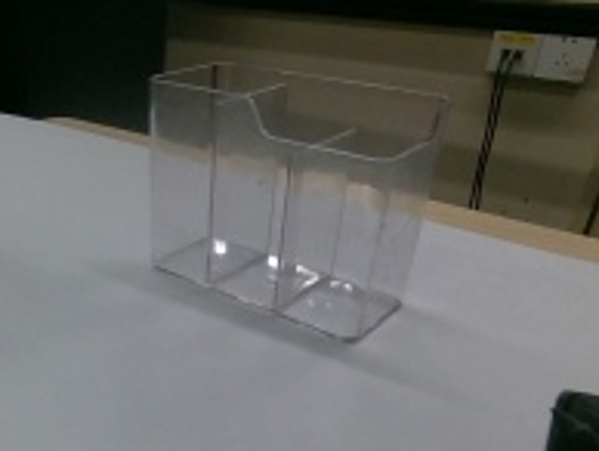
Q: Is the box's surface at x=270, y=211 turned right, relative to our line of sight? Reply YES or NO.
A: NO
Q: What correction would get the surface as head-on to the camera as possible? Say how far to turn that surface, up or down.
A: Turn it 19 degrees up
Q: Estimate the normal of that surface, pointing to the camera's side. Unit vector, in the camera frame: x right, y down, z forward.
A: (-0.51, 0.28, -0.81)
